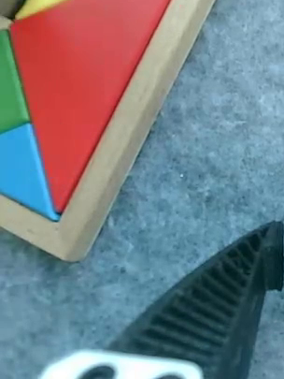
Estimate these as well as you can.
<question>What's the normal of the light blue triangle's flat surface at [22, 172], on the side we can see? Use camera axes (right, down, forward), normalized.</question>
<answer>x=-0.43, y=-0.05, z=-0.90</answer>
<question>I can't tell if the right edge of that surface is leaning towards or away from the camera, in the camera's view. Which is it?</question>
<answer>Towards the camera</answer>
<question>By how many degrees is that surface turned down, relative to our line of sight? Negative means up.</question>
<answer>-6</answer>
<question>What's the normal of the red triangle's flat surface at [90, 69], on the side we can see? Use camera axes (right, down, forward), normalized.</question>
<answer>x=-0.41, y=-0.05, z=-0.91</answer>
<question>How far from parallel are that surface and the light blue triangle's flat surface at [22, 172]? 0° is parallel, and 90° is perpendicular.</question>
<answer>1 deg</answer>
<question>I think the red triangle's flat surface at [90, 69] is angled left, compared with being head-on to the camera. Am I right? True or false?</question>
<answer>True</answer>
